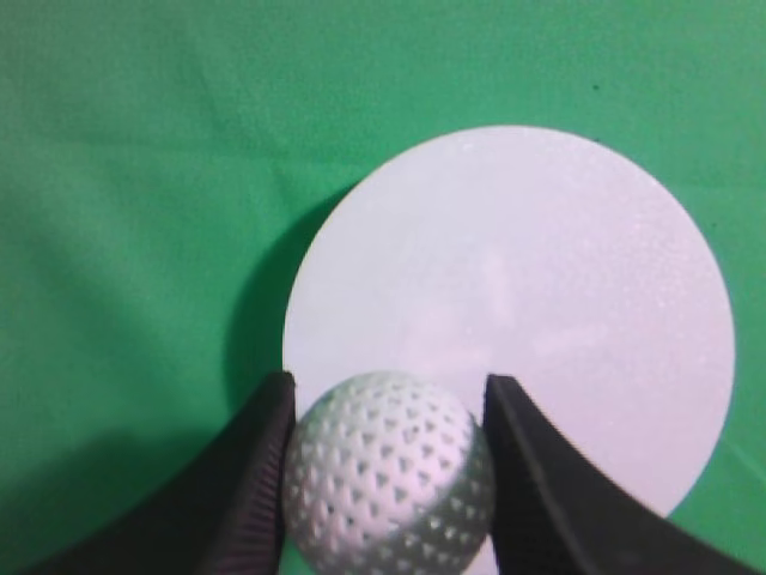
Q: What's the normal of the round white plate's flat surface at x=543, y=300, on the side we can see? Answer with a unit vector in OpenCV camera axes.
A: [-0.06, 0.02, -1.00]
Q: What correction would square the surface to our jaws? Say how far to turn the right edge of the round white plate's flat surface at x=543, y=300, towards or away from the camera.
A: turn it away from the camera by 3°
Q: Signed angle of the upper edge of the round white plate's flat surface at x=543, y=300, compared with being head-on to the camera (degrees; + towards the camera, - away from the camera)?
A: 2
